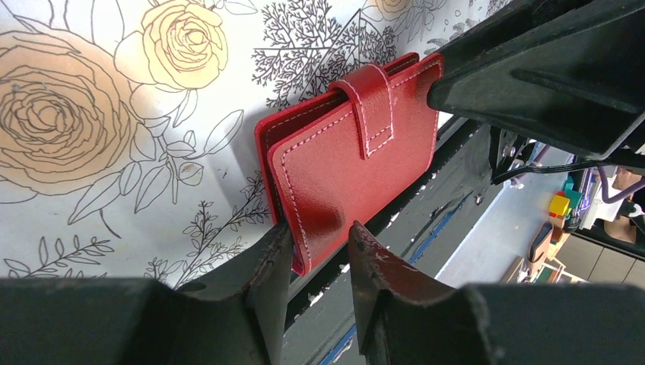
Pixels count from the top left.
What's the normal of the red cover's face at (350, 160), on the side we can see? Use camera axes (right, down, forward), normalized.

[0.69, 0.36, -0.63]

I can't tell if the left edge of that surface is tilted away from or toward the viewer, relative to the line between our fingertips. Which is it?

Toward the viewer.

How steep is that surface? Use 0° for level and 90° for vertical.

4 degrees.

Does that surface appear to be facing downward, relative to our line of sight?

Yes.

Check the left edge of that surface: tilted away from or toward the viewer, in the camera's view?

Toward the viewer.

